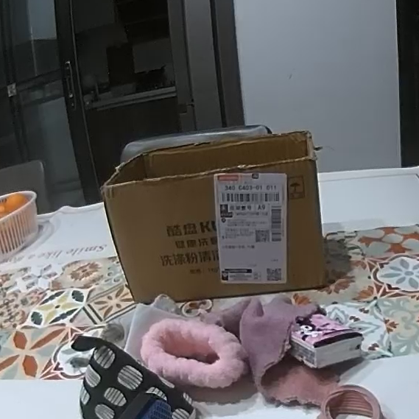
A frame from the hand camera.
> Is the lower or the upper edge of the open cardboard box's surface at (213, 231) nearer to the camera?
upper
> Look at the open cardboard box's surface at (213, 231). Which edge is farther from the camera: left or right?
left
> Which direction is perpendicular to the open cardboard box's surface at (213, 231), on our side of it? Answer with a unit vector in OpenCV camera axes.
(-0.16, 0.38, -0.91)
